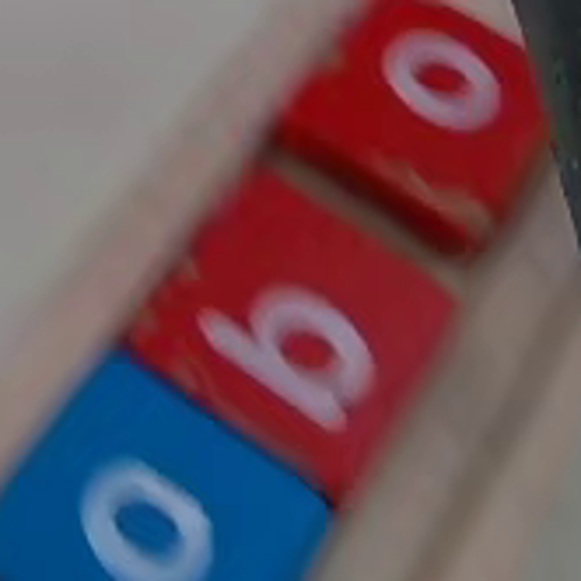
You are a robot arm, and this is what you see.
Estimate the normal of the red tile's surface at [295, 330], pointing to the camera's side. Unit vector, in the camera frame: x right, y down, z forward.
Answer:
x=0.22, y=-0.47, z=-0.86
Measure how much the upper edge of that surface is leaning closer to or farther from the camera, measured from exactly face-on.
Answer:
27° farther
